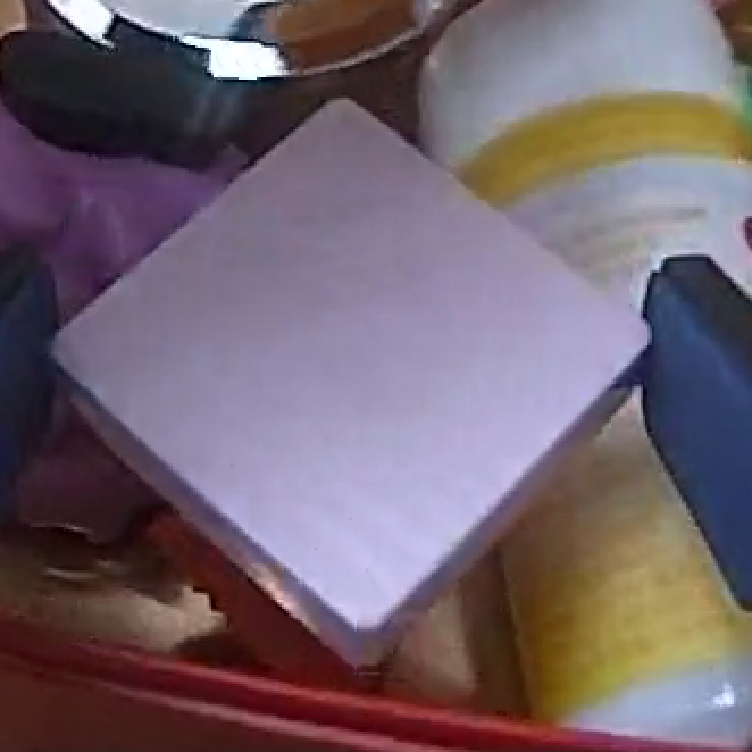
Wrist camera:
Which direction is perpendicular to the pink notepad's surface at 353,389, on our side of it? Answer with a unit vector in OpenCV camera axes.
x=0.03, y=-0.42, z=-0.91

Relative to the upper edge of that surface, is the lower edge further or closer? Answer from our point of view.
closer

